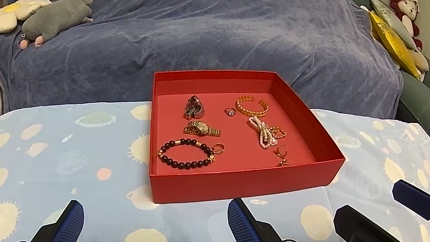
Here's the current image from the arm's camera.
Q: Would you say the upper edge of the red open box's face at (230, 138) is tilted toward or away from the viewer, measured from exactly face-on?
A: away
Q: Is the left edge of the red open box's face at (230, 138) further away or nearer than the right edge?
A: nearer
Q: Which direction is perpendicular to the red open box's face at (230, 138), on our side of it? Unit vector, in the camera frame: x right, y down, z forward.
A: (0.10, -0.79, -0.60)
